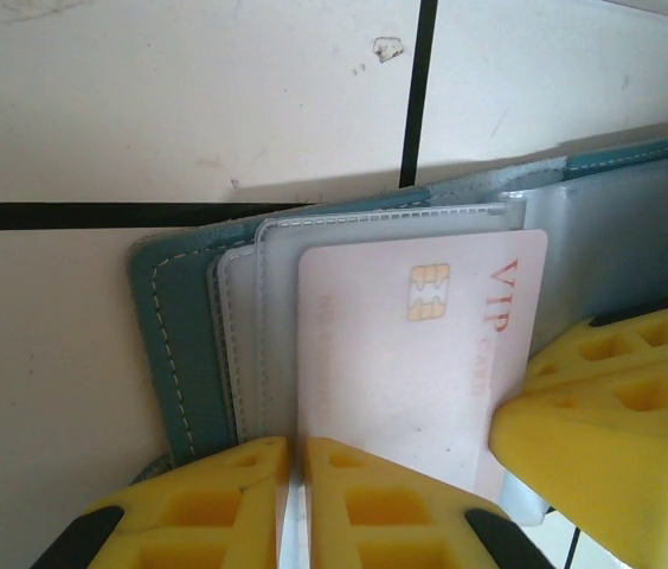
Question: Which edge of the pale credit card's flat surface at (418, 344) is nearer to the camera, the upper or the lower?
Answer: upper

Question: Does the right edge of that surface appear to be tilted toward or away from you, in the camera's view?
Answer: away

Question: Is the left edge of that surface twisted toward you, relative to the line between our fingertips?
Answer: yes

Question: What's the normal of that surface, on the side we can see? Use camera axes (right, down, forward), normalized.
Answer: x=0.40, y=0.29, z=-0.87

